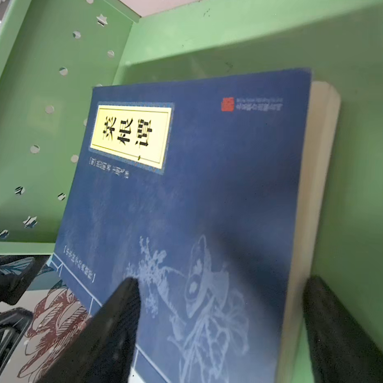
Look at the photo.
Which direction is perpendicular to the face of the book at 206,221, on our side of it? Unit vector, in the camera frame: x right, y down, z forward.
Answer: x=-0.72, y=-0.04, z=-0.69
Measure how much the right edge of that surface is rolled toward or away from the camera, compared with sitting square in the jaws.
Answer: toward by 40 deg
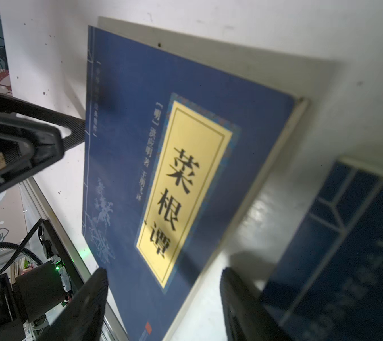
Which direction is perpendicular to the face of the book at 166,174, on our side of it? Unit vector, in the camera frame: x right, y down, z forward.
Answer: x=-0.63, y=0.19, z=-0.76
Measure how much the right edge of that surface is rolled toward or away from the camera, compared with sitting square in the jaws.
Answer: toward by 47 deg
